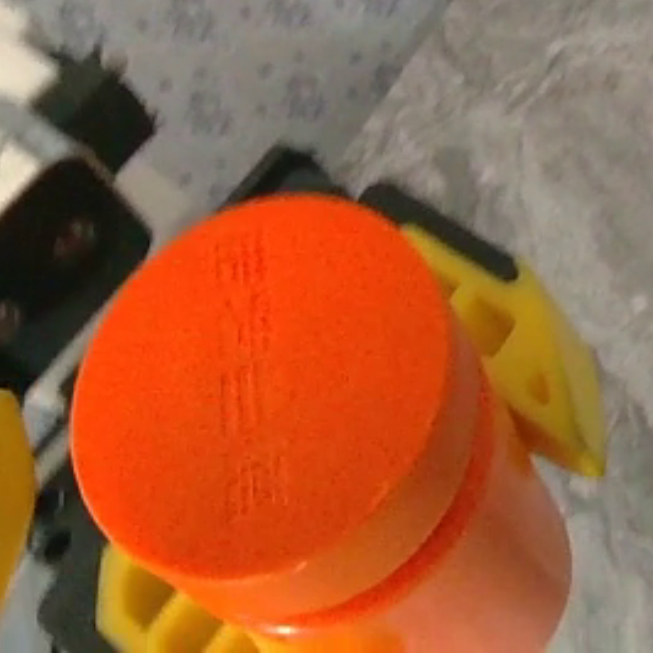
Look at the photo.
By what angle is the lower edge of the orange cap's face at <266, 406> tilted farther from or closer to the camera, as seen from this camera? closer by 23 degrees
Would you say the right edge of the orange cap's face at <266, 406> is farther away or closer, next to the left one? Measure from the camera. closer
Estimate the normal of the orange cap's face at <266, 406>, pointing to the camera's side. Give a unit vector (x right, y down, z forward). x=-0.30, y=-0.43, z=-0.85
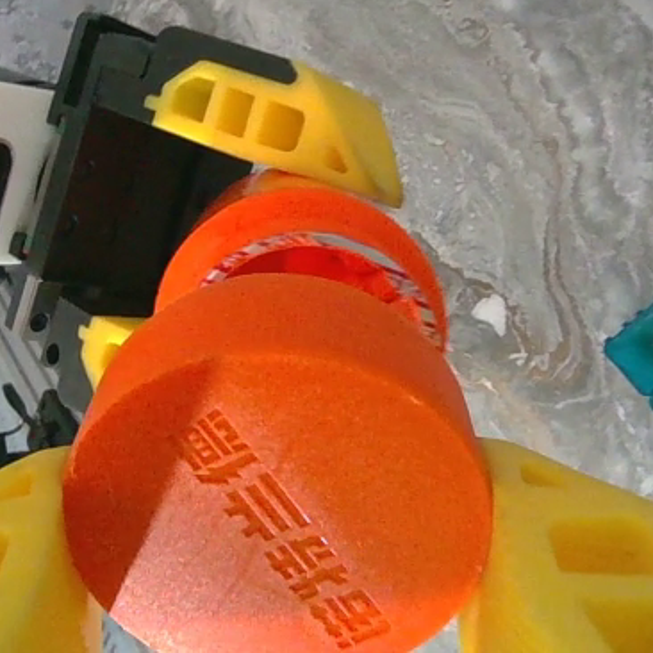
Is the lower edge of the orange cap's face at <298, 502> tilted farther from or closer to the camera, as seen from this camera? farther
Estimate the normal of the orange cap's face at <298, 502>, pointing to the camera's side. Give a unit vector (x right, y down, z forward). x=0.01, y=0.47, z=-0.88
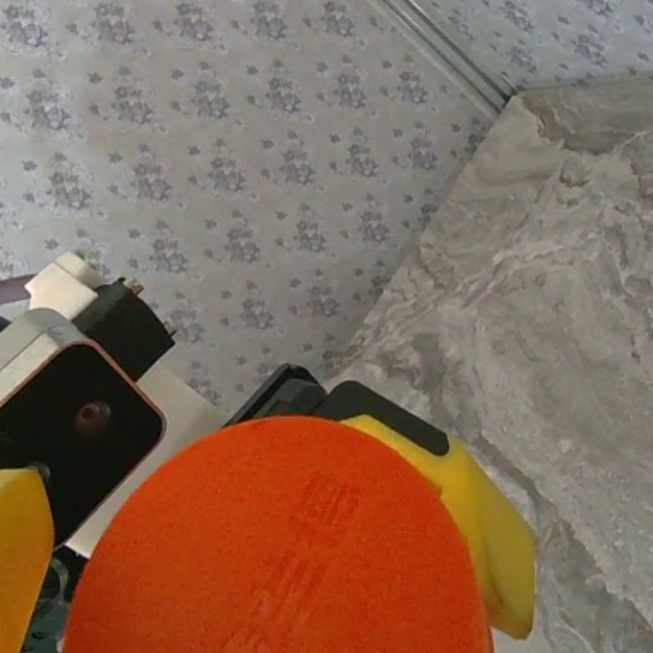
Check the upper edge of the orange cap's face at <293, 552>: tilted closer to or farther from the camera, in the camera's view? farther
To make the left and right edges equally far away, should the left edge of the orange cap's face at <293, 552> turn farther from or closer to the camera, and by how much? turn it closer to the camera by 6 degrees
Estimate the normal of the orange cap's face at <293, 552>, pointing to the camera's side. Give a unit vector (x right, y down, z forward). x=-0.06, y=-0.58, z=-0.81
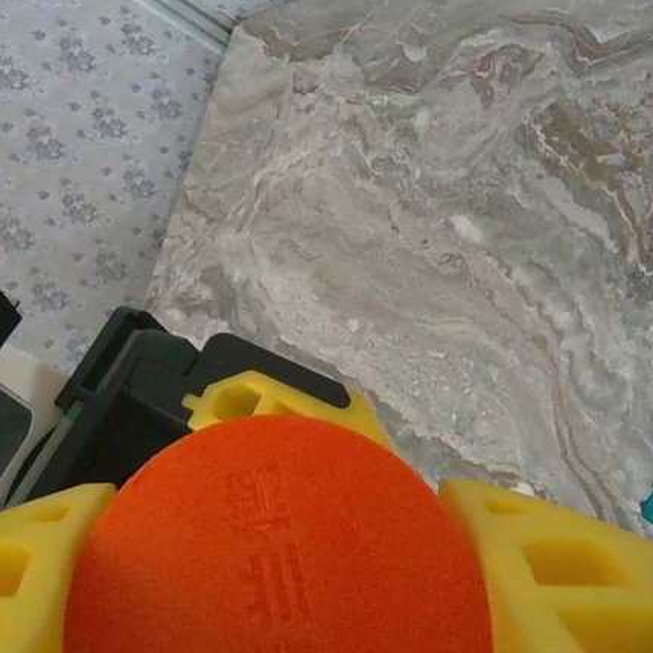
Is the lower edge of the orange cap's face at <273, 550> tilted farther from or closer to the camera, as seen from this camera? closer
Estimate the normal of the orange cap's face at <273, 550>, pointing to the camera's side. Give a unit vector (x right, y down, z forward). x=0.07, y=-0.54, z=-0.84
